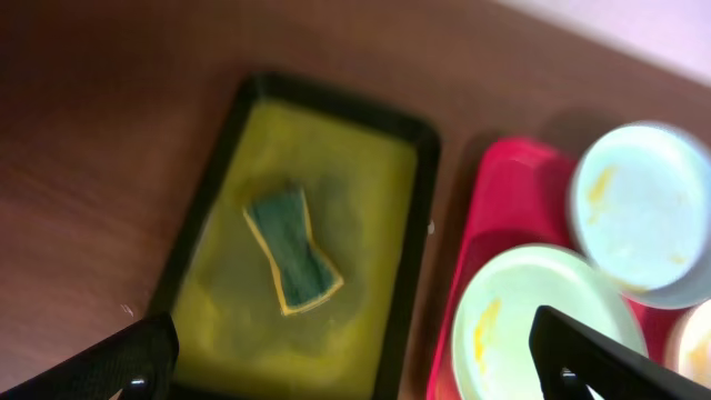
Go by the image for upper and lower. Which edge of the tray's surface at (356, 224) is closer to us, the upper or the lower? The lower edge
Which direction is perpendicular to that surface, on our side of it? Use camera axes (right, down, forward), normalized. x=0.19, y=-0.30, z=-0.94
